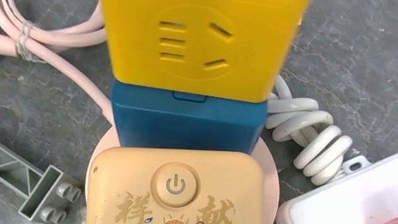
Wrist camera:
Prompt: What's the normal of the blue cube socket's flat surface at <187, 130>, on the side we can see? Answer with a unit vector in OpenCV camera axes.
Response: (-0.12, 0.79, -0.60)

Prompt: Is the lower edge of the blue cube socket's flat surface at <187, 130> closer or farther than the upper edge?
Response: Farther

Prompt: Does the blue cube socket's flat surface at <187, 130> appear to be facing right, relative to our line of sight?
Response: No

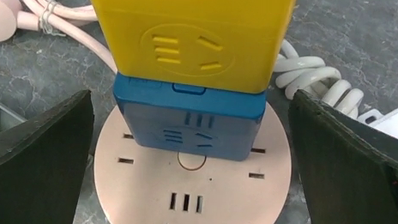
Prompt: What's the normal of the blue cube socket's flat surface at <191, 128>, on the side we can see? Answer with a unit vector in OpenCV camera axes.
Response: (-0.15, 0.91, -0.39)

